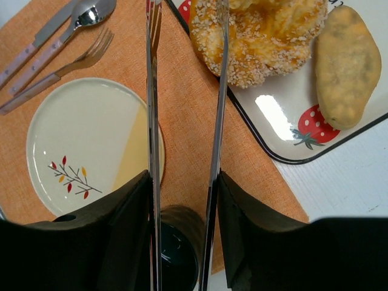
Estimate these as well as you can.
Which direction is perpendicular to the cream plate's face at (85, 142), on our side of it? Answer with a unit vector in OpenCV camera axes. [-0.17, 0.03, -0.98]
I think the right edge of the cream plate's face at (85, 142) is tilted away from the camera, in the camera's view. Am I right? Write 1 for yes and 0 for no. 0
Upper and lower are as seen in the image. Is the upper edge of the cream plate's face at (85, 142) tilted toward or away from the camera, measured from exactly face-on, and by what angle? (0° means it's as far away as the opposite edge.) 1 degree toward the camera
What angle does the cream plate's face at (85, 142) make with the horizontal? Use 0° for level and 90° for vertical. 1 degree
